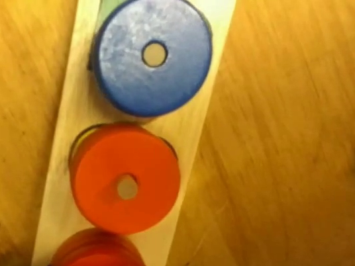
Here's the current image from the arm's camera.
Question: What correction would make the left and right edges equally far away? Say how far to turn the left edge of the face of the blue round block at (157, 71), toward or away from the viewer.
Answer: Turn it 11° away from the viewer.

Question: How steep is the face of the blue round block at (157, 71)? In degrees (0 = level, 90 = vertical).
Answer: 2°.

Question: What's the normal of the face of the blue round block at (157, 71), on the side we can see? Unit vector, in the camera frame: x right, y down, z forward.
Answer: (0.23, 0.12, -0.97)

